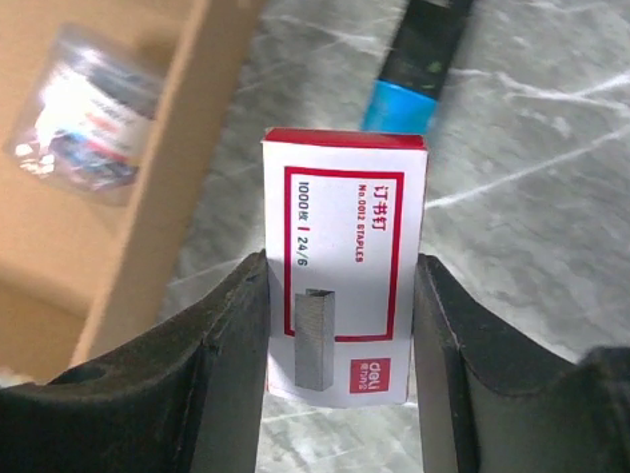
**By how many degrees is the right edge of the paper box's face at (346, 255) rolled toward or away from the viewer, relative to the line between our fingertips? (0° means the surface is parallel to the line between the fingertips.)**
1 deg away

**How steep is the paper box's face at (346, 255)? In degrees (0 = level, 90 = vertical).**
18 deg

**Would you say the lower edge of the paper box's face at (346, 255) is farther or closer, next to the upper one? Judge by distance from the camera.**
farther

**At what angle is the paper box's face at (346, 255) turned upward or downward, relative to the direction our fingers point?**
33 deg up

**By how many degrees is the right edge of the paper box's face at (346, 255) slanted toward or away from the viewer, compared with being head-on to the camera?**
2 deg toward

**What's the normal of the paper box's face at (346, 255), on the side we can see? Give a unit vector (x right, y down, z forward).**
[-0.08, 0.35, -0.93]

